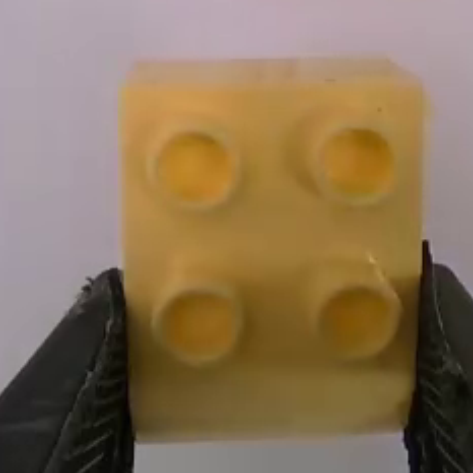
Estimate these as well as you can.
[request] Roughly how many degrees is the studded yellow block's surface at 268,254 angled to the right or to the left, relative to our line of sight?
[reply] Right by 2 deg
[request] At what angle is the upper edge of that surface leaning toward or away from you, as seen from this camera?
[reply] Toward by 21 deg
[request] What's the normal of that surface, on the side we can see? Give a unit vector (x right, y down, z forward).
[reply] x=0.00, y=0.34, z=-0.94
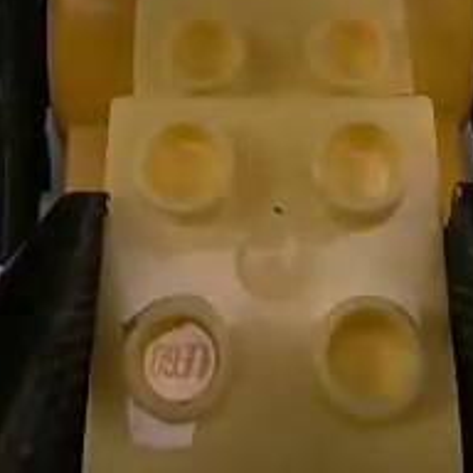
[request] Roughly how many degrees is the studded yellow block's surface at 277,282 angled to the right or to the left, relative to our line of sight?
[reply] Right by 3 deg
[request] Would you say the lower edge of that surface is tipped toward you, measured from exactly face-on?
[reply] Yes
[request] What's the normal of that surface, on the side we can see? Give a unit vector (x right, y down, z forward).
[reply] x=0.01, y=-0.22, z=-0.98
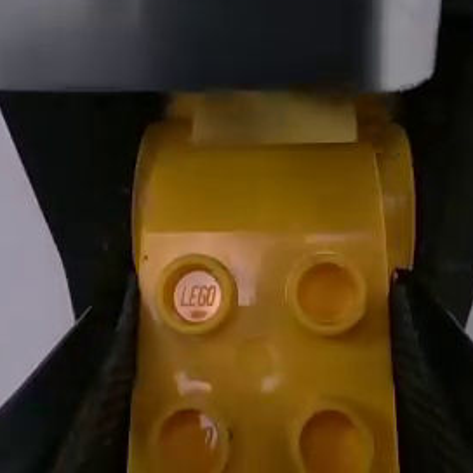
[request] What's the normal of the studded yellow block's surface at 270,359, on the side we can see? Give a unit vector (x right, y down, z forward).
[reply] x=-0.09, y=-0.09, z=-0.99
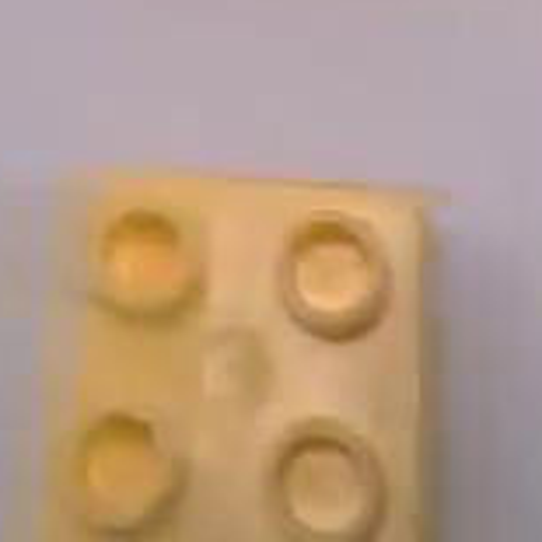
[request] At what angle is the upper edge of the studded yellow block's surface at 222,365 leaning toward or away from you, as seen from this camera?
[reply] Away by 6 deg
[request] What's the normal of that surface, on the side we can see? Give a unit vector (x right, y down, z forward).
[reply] x=-0.11, y=-0.16, z=-0.98
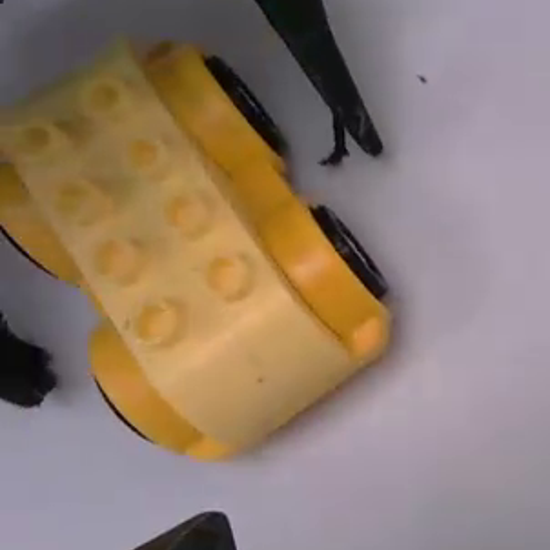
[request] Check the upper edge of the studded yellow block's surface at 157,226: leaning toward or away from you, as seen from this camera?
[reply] Away
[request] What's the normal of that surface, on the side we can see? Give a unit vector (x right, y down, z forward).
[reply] x=-0.35, y=-0.23, z=-0.91
